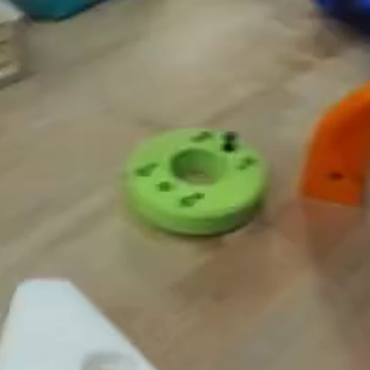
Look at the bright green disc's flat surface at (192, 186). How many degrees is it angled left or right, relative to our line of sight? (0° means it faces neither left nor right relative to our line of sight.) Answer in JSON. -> {"direction": "right", "degrees": 3}
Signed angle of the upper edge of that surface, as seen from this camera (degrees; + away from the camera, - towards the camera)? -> 49
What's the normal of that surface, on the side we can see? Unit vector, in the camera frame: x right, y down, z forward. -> (0.03, -0.76, -0.65)
